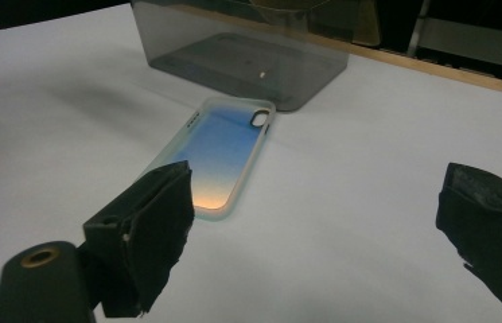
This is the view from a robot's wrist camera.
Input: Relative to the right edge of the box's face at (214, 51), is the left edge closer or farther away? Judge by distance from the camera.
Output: farther away
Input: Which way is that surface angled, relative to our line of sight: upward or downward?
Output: down
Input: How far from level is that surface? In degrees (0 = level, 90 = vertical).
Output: 90°
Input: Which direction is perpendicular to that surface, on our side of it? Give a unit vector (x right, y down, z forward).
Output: (-0.59, 0.55, -0.59)
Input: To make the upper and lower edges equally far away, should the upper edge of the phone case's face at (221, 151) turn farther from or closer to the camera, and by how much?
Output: turn it 51° closer to the camera
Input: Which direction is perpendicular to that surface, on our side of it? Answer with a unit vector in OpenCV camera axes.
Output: (-0.04, -0.75, -0.66)
